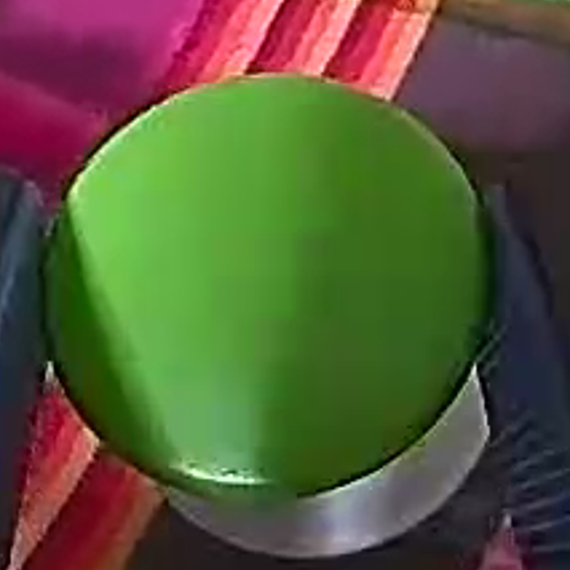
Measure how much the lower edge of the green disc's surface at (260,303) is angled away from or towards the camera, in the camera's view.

18° towards the camera

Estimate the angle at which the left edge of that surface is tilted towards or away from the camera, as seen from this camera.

4° away from the camera

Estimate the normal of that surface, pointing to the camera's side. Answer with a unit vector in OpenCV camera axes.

x=-0.06, y=-0.31, z=-0.95

